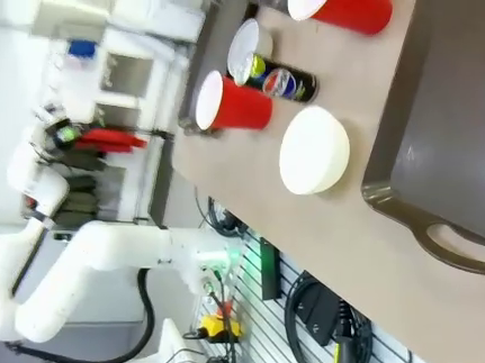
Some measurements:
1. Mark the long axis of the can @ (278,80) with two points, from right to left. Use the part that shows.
(316,93) and (240,67)
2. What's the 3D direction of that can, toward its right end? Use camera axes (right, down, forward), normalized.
x=0.88, y=0.16, z=0.45
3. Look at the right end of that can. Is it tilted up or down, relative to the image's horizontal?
down
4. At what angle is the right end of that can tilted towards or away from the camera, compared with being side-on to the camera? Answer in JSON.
{"direction": "away", "degrees": 28}
